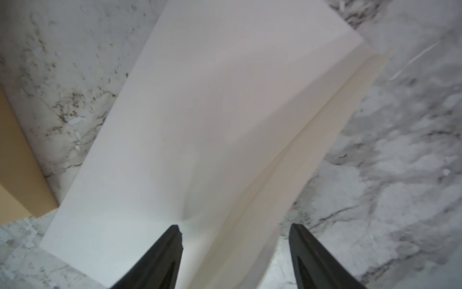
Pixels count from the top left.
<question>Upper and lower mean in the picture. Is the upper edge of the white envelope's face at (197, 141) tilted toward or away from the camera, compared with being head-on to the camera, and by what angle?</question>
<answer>9 deg toward the camera</answer>
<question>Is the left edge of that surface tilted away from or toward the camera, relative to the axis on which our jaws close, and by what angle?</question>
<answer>1 deg away from the camera</answer>
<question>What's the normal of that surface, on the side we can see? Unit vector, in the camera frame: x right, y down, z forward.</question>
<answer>x=-0.02, y=0.17, z=-0.98</answer>
